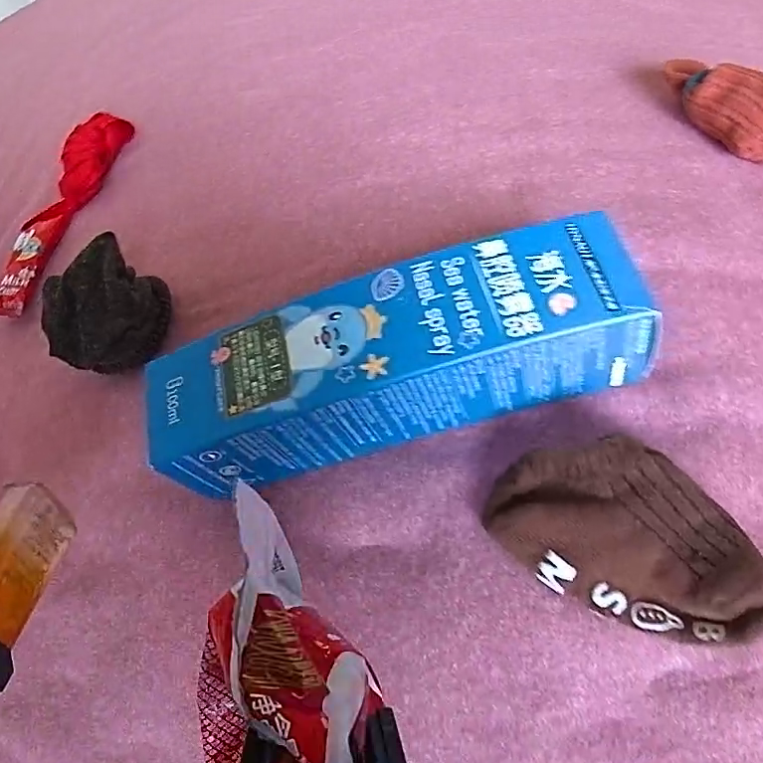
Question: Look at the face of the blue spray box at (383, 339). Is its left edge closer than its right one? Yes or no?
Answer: no

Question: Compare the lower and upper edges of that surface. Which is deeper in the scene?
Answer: upper

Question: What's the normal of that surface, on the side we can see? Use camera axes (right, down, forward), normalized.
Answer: (-0.28, -0.46, -0.84)

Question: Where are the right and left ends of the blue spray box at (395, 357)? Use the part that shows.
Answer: (652, 287) and (143, 451)

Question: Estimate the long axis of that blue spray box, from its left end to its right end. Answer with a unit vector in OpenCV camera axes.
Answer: (0.94, -0.32, -0.13)

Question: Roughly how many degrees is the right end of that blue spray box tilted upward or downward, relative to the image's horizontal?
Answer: 18° up

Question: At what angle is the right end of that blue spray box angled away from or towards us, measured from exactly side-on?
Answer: 7° towards

